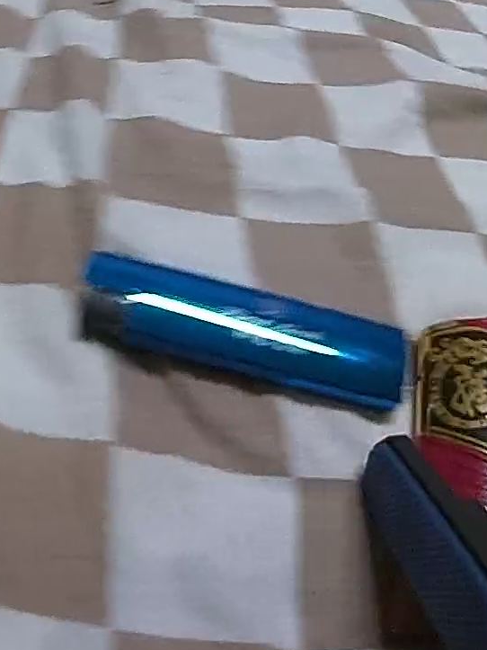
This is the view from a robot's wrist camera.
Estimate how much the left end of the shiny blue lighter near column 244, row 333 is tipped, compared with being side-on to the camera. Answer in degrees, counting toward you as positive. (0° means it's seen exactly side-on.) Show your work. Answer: Ends: left column 81, row 289; right column 406, row 375
Axis, right to left (right, down, forward): (-0.96, -0.26, -0.07)
Result: 5
